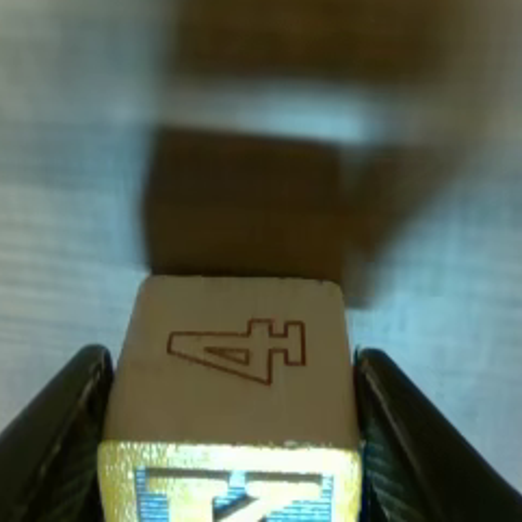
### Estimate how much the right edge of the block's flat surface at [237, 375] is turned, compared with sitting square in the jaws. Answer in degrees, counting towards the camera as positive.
1

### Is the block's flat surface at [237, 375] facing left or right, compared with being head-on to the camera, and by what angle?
1 degree left

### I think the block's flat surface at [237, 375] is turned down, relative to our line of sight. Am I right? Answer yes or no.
No

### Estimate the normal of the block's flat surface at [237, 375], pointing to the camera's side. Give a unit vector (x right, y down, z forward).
[0.01, -0.82, -0.58]

